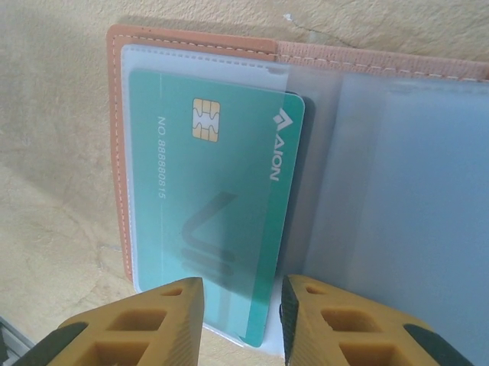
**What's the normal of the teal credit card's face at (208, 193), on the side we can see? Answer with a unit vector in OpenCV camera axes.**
(-0.41, 0.29, -0.87)

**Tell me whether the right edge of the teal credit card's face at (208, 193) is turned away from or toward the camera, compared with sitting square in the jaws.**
toward

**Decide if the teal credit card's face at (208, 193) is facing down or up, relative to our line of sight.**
down

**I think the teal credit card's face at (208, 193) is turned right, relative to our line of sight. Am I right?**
no

